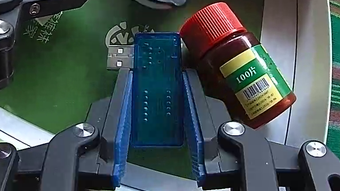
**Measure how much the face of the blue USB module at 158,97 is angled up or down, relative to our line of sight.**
up by 13°

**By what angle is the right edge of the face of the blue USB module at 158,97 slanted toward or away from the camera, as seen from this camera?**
toward by 3°

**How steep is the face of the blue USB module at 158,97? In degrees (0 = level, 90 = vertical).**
5°

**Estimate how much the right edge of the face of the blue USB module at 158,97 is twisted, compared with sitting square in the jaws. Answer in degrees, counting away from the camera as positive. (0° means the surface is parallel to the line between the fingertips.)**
-5

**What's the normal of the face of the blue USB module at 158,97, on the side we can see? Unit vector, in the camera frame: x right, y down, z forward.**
[-0.02, -0.23, -0.97]

